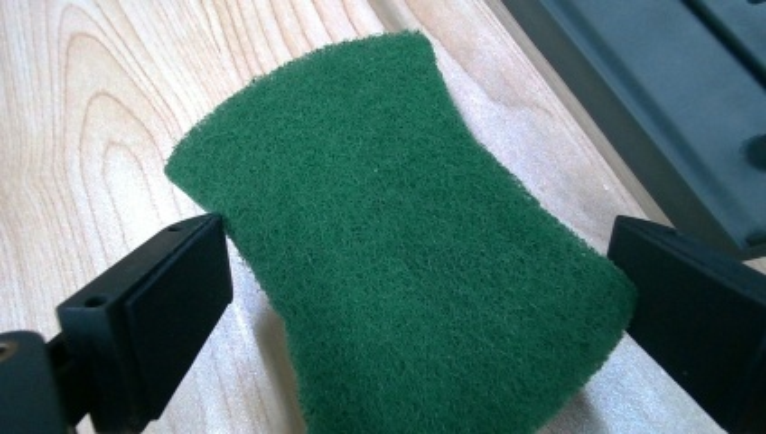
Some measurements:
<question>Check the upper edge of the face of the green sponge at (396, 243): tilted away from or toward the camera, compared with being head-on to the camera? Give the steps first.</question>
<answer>Normal (right, down, forward): x=-0.08, y=-0.29, z=-0.95
Result: away from the camera</answer>
